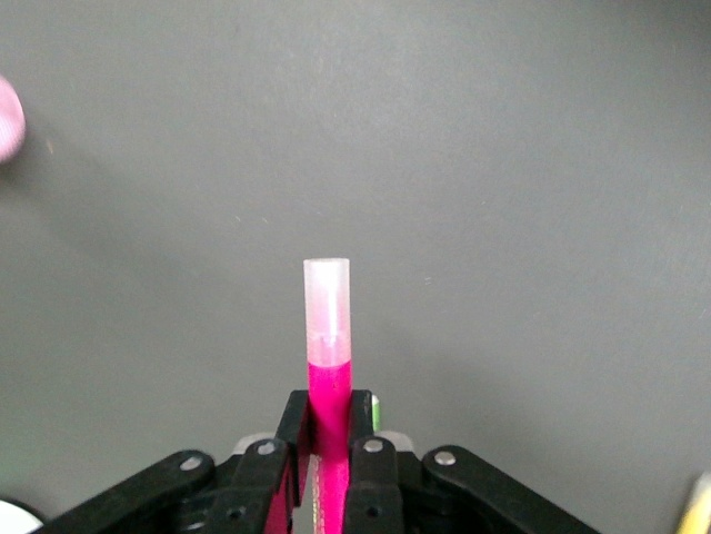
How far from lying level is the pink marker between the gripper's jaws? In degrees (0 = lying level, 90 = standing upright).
3°
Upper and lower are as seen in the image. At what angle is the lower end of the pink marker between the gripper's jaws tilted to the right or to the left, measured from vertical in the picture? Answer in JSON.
{"direction": "right", "degrees": 1}
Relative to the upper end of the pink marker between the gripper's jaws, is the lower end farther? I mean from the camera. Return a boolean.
true
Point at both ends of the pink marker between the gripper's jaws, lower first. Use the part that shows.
(332, 533) and (328, 258)
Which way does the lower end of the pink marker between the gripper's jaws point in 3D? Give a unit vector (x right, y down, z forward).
(0.01, 1.00, 0.08)
